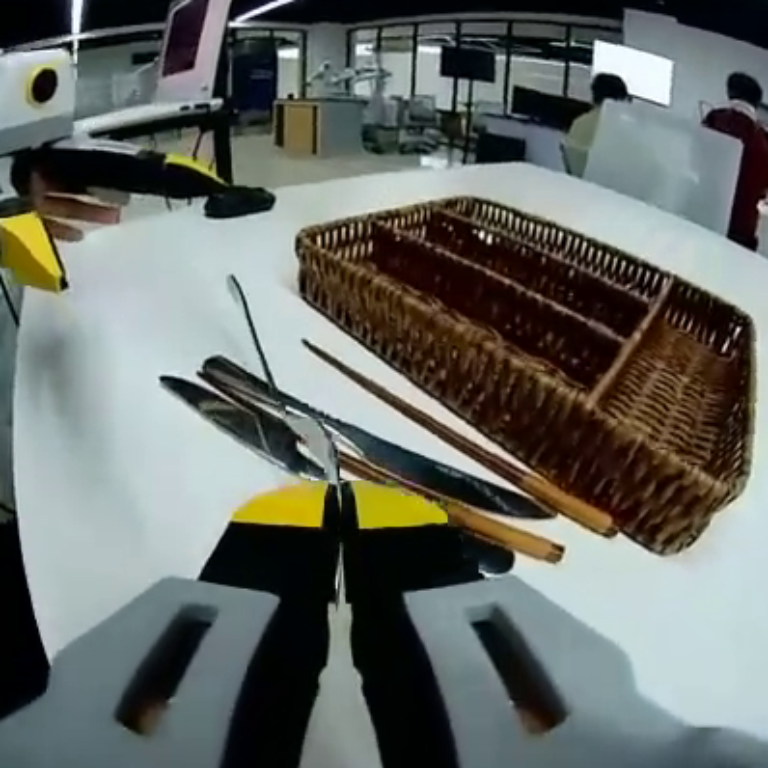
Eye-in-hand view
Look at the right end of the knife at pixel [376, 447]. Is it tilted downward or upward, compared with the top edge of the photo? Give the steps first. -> Ends: right [551, 520]; left [205, 359]
Result: down
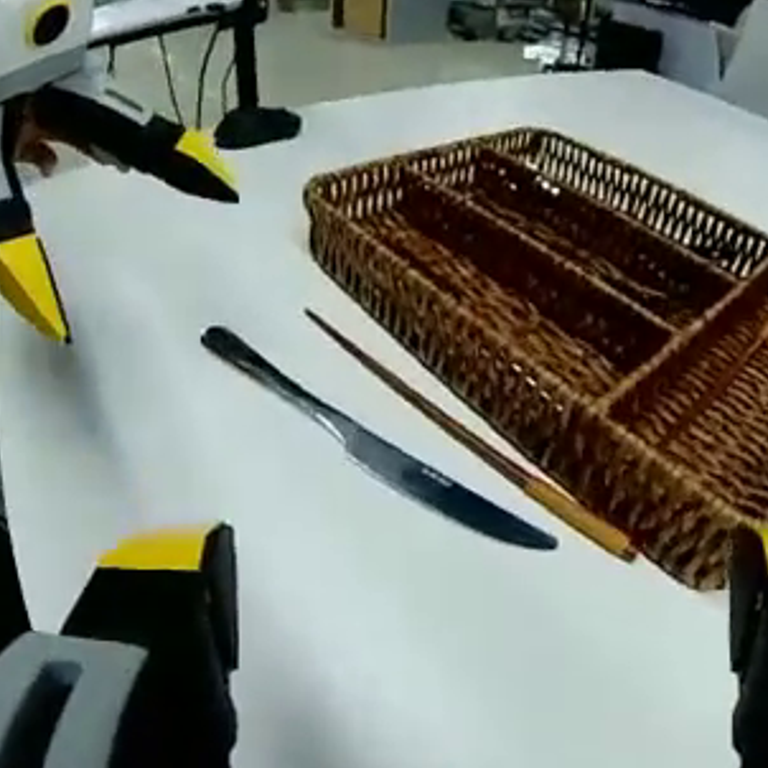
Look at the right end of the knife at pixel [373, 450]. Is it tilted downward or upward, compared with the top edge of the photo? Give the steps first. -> Ends: right [549, 556]; left [206, 328]
Result: down
